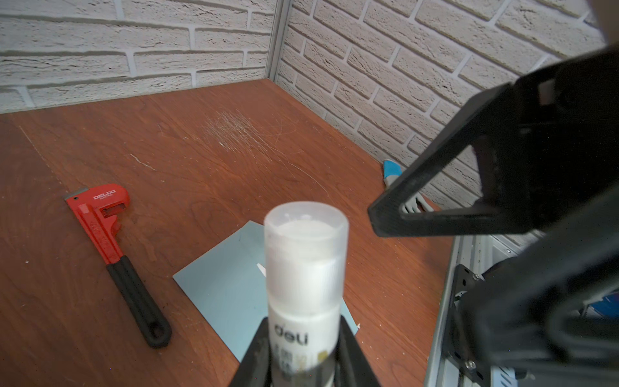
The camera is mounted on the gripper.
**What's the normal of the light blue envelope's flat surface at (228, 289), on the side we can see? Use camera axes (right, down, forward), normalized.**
[0.33, -0.66, -0.67]

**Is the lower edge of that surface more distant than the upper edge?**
no

